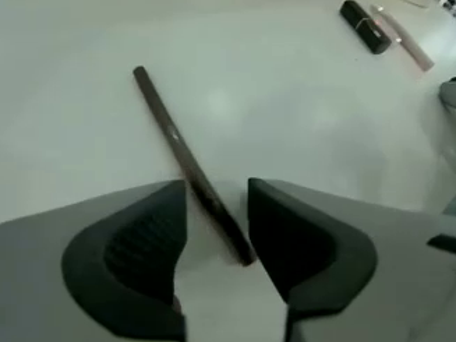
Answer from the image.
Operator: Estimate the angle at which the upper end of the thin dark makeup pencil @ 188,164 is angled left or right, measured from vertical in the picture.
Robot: left by 30°
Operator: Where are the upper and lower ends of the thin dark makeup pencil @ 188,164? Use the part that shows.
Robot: 137,67 and 250,264
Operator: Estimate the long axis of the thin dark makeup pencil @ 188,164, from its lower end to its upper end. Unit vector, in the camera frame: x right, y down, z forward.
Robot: x=-0.54, y=-0.84, z=0.00
